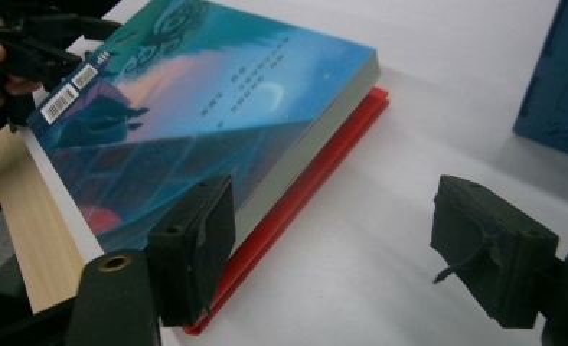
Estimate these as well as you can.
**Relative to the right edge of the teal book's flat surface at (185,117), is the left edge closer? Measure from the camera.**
No.

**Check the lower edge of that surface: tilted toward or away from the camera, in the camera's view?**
Toward.

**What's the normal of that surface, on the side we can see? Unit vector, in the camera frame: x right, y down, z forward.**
(-0.40, -0.44, -0.81)

